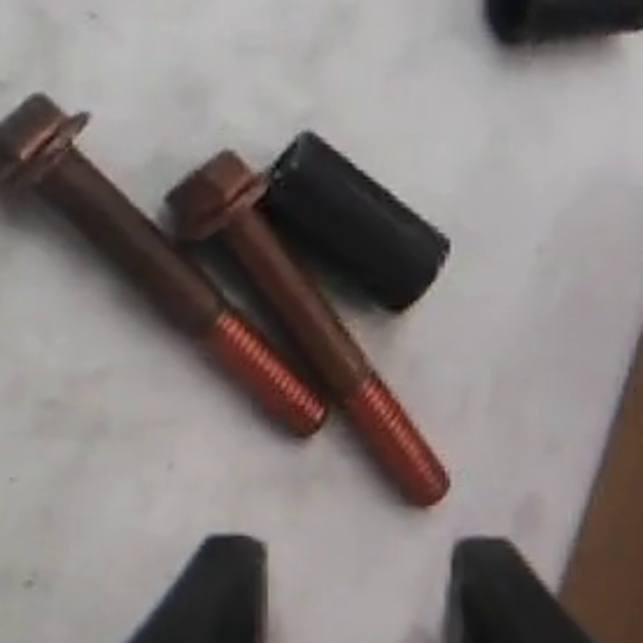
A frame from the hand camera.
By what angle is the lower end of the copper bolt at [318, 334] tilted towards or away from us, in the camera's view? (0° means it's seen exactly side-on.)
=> Away by 15°
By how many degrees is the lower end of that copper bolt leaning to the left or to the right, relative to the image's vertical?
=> Right by 36°
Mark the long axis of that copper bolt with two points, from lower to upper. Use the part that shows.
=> [439, 500] and [198, 168]
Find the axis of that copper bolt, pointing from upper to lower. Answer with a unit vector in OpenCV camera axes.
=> (0.57, 0.79, 0.24)
